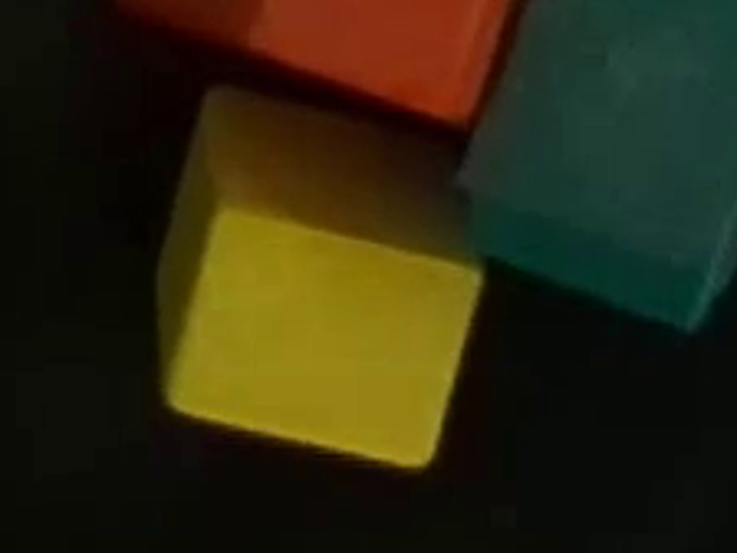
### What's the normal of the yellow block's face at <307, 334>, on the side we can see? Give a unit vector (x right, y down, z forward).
x=0.14, y=0.39, z=-0.91

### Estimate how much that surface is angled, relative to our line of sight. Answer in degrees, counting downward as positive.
24

